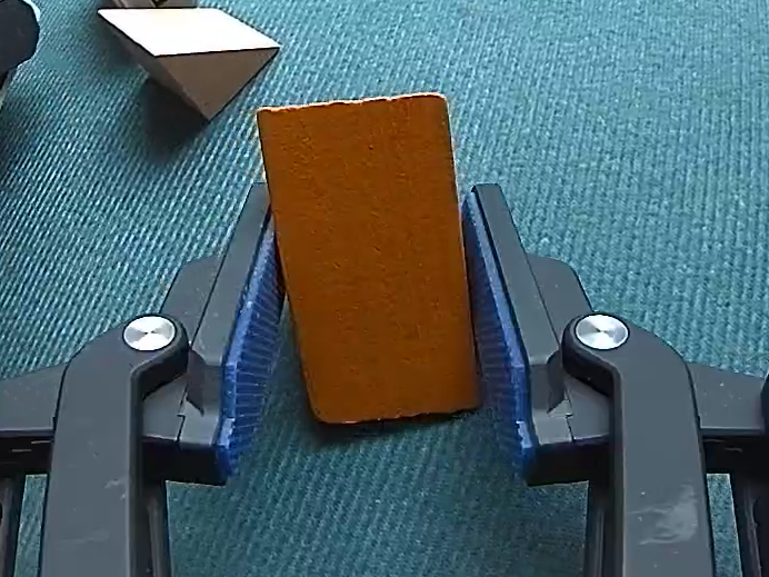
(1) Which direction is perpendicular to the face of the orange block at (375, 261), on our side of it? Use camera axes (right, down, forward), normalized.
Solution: (0.04, 0.38, -0.92)
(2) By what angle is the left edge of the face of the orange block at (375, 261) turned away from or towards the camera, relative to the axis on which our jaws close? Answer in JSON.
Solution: {"direction": "towards", "degrees": 2}
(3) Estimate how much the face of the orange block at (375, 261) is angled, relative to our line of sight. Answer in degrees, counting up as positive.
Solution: -20
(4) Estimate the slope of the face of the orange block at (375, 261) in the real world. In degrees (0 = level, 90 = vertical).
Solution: 45°
